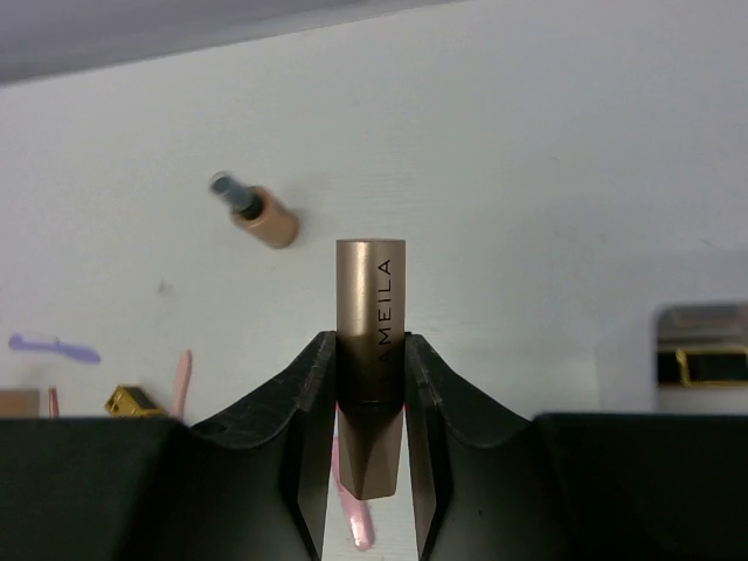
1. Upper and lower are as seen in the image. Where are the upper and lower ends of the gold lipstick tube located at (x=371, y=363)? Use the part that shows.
(x=374, y=239) and (x=367, y=499)
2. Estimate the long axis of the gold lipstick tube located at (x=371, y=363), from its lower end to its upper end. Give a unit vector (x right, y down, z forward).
(0.03, -0.99, -0.14)
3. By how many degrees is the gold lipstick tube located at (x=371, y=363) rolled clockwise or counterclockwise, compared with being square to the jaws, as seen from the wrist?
Clockwise by 3°
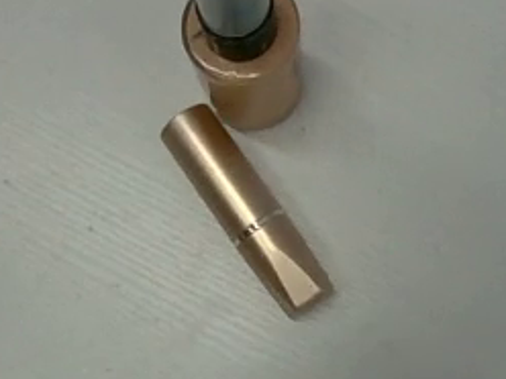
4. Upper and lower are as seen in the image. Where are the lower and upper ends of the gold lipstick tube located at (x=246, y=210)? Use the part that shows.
(x=310, y=306) and (x=180, y=112)
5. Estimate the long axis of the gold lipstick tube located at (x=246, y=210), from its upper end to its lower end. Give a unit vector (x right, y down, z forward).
(0.55, 0.82, -0.15)
